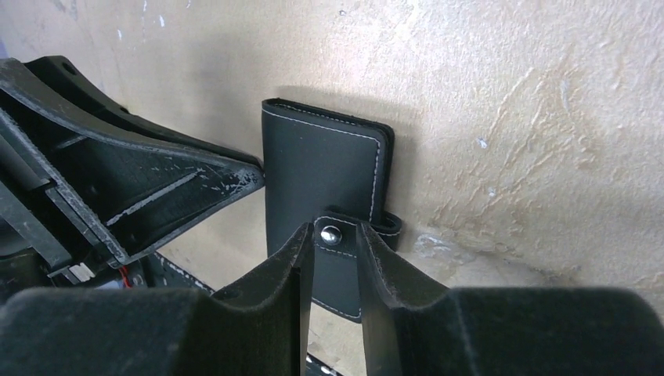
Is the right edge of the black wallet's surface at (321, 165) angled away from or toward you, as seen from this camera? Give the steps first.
Normal (right, down, forward): (-0.57, 0.33, -0.75)
Result: toward
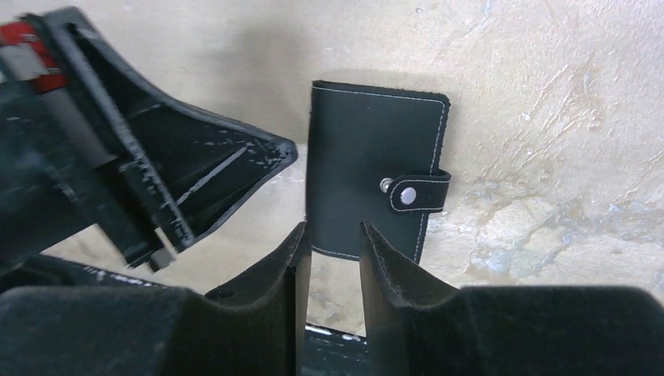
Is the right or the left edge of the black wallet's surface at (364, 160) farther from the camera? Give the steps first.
Normal (right, down, forward): (-0.29, 0.32, -0.90)
Result: left
